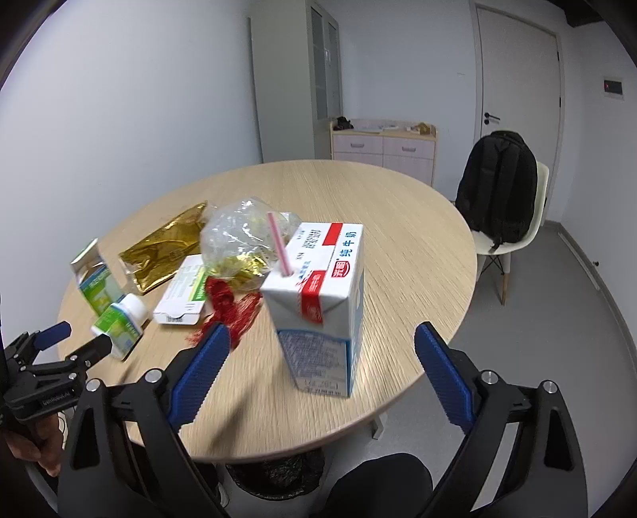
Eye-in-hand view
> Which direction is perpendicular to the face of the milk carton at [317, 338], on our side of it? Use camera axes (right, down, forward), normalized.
(-0.22, 0.57, -0.79)
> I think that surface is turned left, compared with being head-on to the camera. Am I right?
yes
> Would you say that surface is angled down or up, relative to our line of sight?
down
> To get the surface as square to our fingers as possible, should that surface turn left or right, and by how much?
turn it 12 degrees right
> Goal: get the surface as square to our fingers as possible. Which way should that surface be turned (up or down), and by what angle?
turn it 21 degrees up
